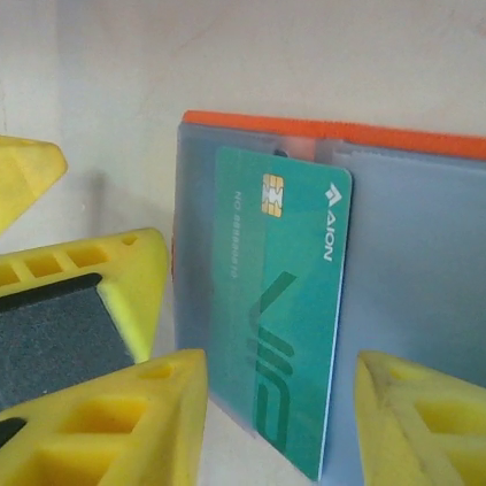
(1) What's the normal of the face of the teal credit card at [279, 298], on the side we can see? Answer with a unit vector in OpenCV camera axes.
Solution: [-0.78, 0.14, -0.61]
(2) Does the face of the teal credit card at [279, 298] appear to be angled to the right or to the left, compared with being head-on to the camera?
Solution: Left
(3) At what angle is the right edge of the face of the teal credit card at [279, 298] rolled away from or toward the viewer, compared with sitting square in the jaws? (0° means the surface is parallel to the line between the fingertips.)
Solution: 47° toward
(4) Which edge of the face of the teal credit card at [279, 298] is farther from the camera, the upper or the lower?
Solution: Lower
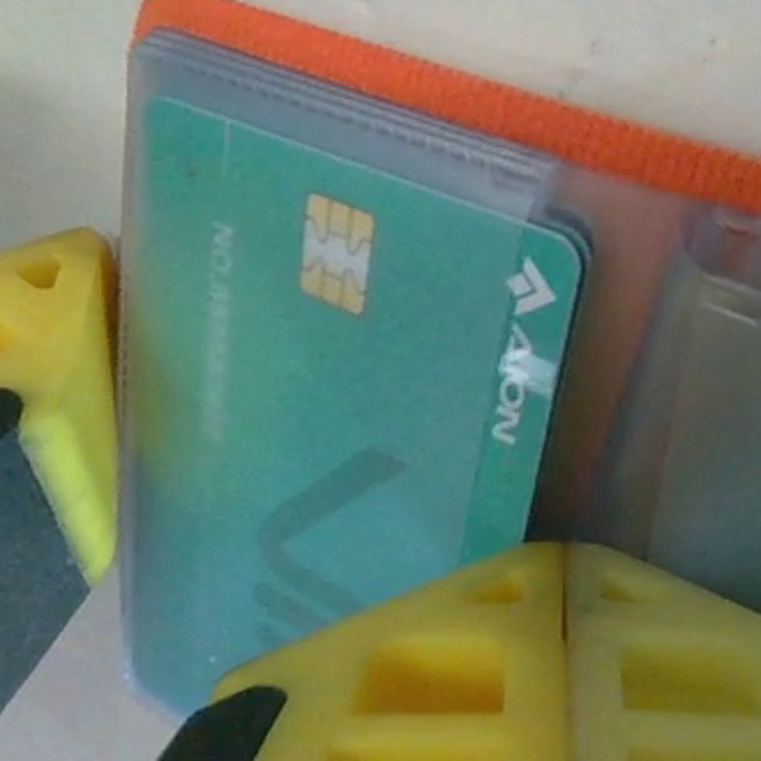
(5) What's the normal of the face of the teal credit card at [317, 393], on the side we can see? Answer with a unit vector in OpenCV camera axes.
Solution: [-0.58, 0.35, -0.74]
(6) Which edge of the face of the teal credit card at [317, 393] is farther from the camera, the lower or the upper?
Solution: Lower
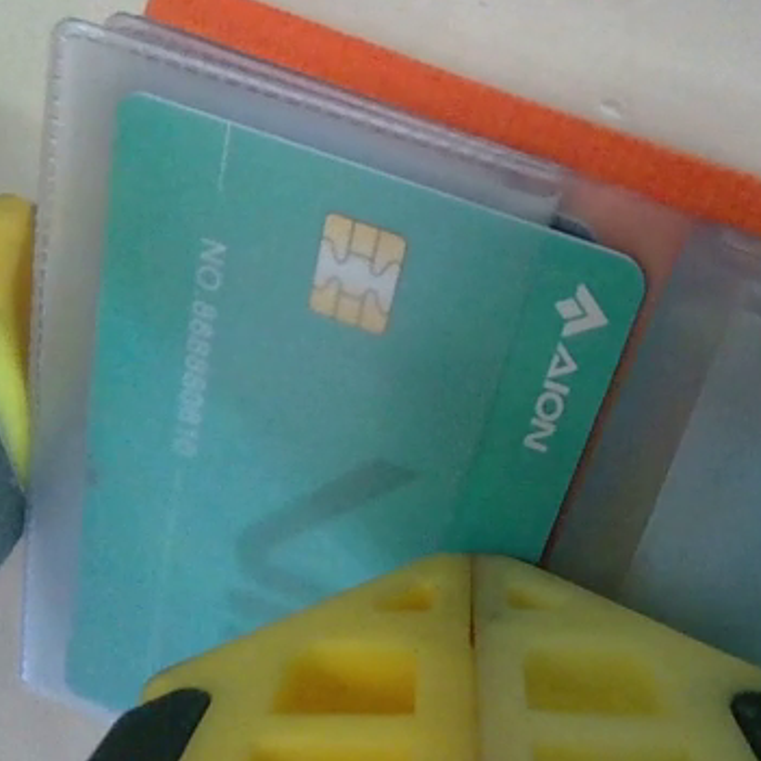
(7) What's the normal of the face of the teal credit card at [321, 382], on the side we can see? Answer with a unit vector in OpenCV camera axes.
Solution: [-0.38, 0.40, -0.84]
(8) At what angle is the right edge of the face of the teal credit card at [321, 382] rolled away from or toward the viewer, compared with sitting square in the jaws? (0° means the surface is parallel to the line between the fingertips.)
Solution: 17° toward
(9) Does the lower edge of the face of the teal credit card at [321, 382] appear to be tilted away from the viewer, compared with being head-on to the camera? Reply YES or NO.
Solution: YES
